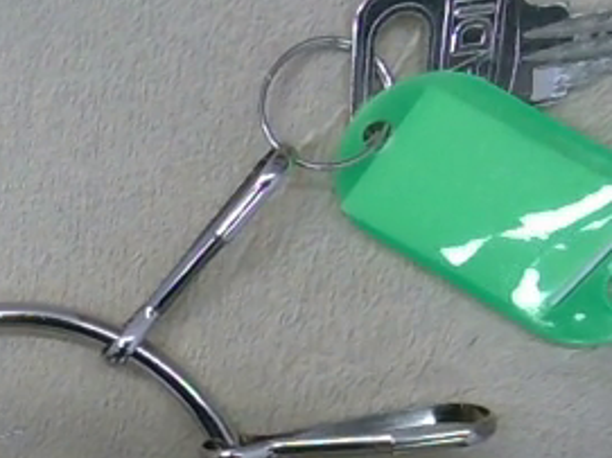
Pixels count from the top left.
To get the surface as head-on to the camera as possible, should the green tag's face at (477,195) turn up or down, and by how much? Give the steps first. Normal (right, down, forward): x=0.00, y=0.09, z=-1.00
Result: Turn it 4° up.
